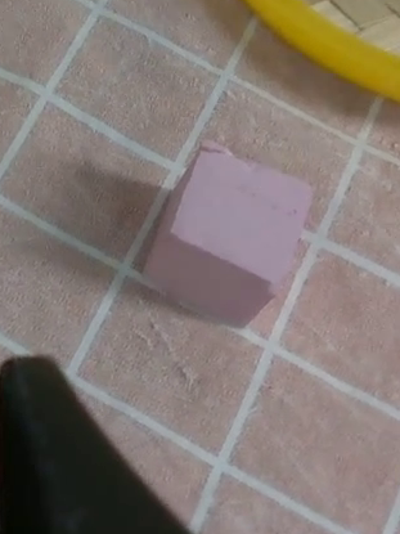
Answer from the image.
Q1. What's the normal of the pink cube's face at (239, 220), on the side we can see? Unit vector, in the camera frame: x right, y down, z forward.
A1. [0.28, -0.39, -0.87]

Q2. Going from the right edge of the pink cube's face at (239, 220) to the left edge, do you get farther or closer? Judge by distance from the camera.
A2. Closer

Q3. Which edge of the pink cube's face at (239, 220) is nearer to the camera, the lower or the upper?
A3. Lower

